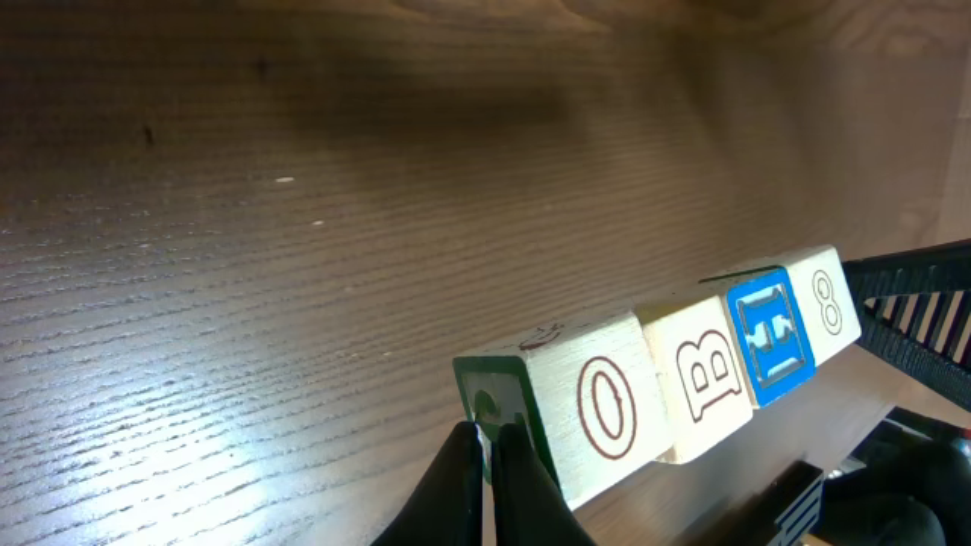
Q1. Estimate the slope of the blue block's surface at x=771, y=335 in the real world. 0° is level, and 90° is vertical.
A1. 23 degrees

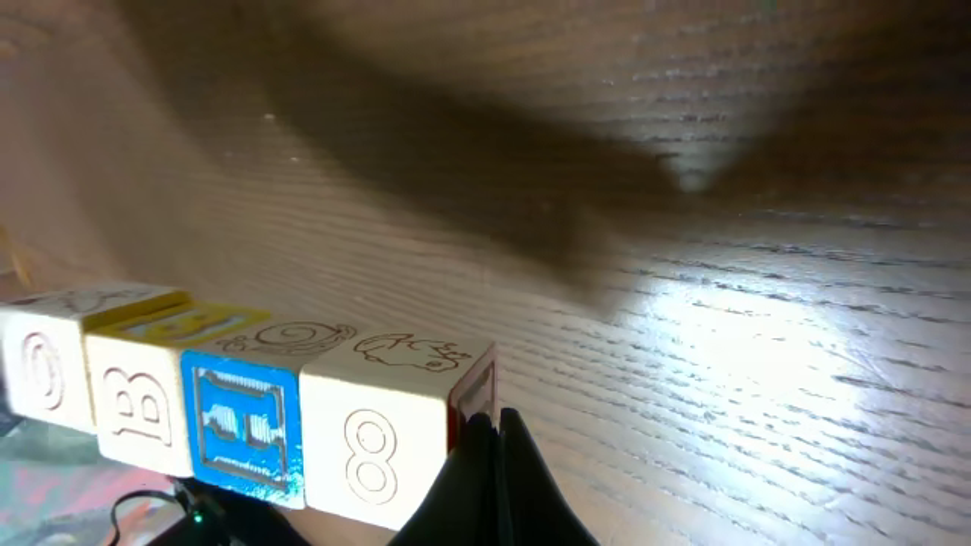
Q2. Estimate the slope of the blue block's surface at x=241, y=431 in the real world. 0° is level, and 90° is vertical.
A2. 25 degrees

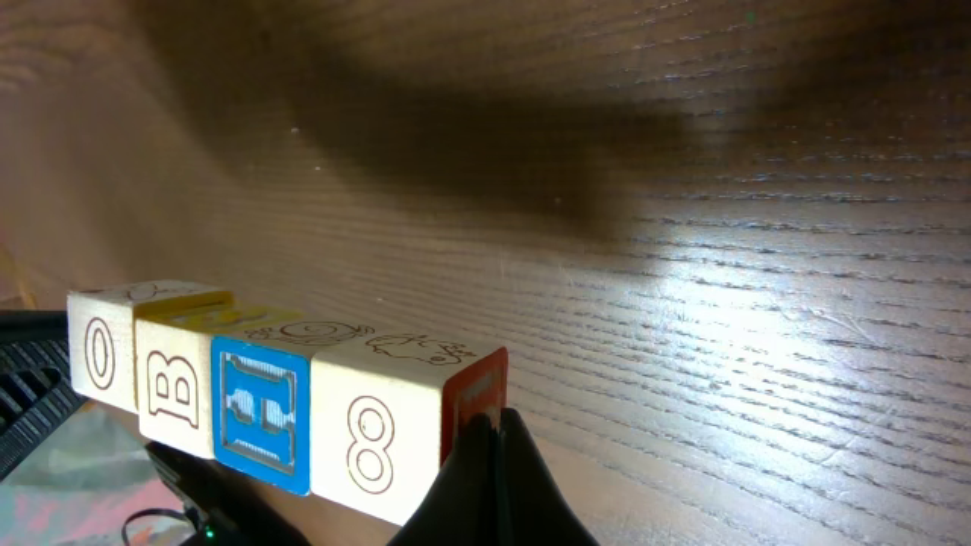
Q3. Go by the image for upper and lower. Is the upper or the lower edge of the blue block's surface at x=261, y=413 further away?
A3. the lower edge

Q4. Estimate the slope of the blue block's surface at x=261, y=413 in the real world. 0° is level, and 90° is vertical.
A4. 23 degrees

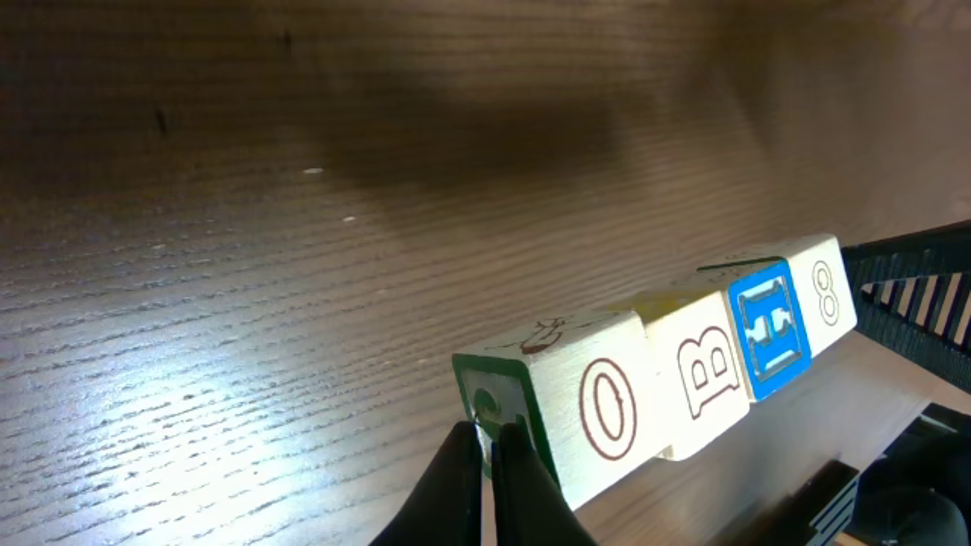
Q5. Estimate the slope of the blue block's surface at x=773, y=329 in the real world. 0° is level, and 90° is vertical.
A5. 19 degrees

